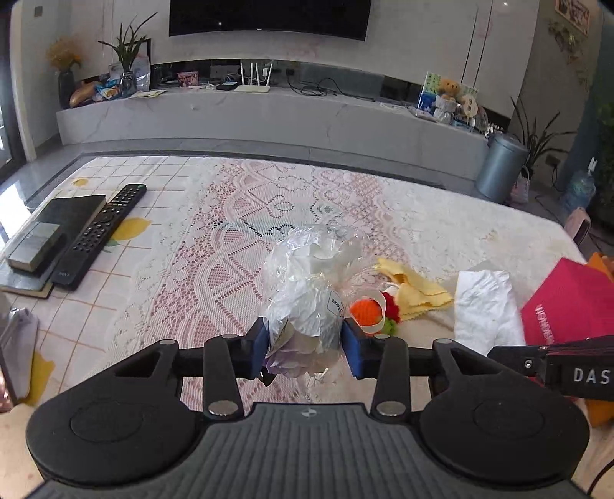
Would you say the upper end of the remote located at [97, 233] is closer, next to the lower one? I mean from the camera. No.
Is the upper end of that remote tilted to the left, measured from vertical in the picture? No.
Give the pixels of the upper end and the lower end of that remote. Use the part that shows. [142, 182] and [59, 288]
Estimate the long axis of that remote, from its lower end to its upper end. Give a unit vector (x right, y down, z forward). [0.04, -0.66, 0.75]
